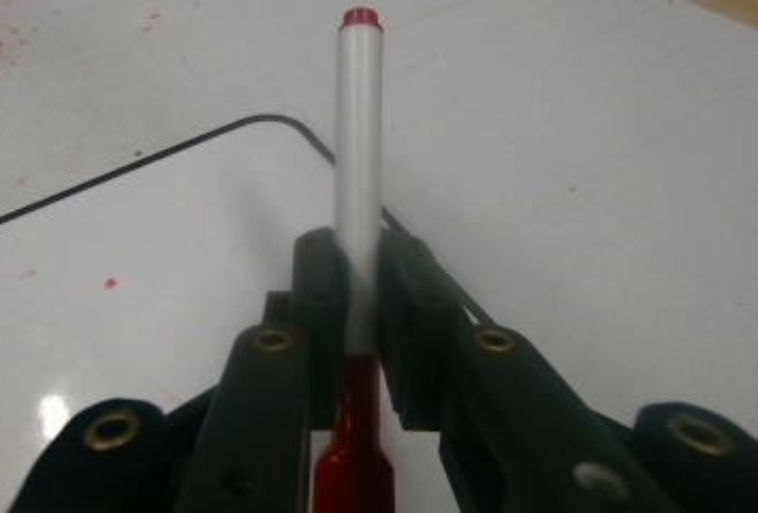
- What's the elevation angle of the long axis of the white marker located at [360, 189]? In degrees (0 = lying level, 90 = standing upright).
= 41°
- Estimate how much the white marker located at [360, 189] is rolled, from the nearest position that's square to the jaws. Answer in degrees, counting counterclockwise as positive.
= 2
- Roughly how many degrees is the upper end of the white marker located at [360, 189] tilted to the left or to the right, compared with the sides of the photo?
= 1° left
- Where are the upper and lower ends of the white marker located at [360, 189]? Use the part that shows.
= [356, 9] and [363, 353]
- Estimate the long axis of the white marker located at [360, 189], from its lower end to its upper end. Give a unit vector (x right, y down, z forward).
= x=-0.02, y=-1.00, z=-0.09
